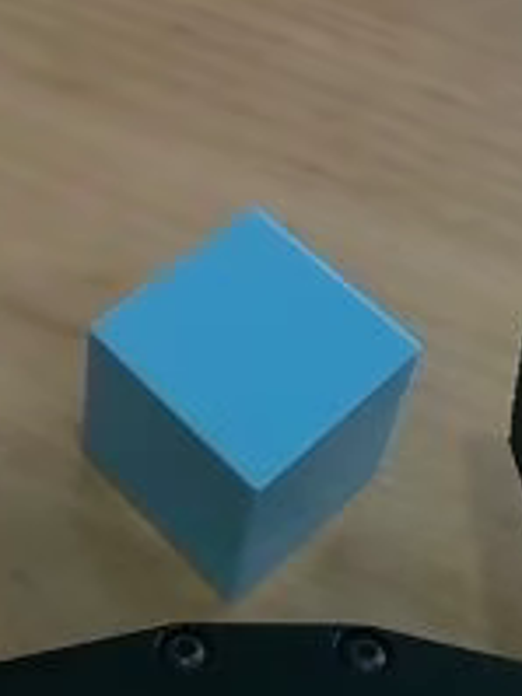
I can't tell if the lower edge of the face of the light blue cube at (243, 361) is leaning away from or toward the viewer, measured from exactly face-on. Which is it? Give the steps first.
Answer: Normal (right, down, forward): x=0.11, y=-0.53, z=-0.84
Result: Toward
